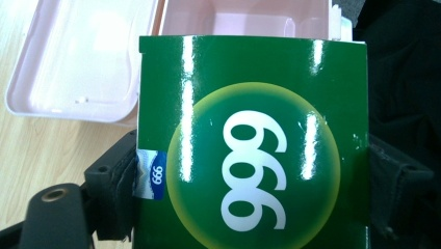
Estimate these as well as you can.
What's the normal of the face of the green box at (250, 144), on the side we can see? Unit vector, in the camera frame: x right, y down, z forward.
x=-0.04, y=-0.05, z=-1.00
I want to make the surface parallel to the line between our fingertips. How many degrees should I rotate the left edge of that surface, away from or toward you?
turn it toward me by 2°
